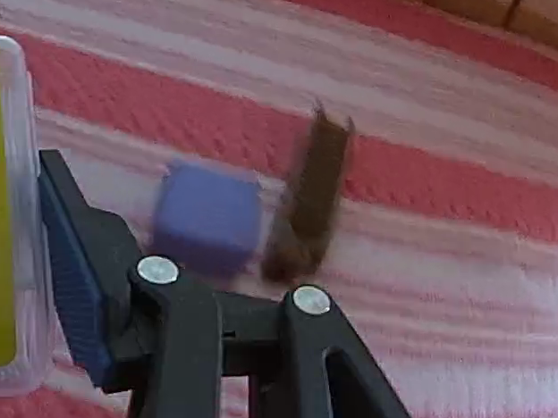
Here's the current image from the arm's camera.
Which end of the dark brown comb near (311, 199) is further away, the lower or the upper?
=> upper
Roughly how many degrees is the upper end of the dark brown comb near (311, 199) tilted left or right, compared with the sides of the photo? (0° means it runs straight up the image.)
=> right by 16°
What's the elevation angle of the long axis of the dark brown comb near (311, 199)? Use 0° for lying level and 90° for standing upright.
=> 1°
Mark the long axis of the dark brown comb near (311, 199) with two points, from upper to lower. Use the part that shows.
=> (333, 110) and (282, 286)
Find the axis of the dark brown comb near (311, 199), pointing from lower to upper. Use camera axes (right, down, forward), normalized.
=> x=0.23, y=-0.66, z=0.71
